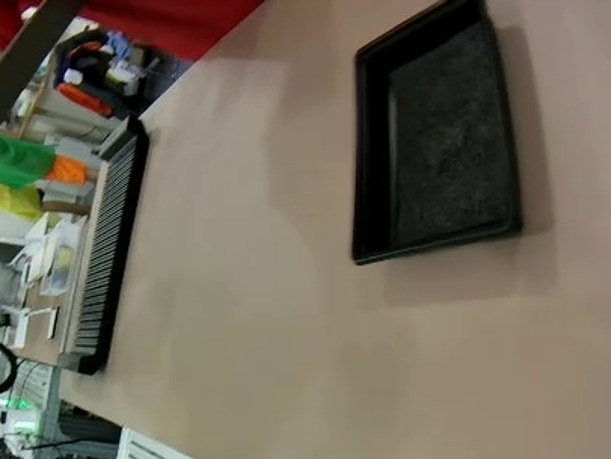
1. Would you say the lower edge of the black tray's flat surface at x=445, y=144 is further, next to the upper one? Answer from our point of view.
Nope.
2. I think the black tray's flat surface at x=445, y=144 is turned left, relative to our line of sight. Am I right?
Yep.
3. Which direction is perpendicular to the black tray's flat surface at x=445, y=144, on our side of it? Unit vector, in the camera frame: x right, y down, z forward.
[-0.80, -0.28, -0.53]
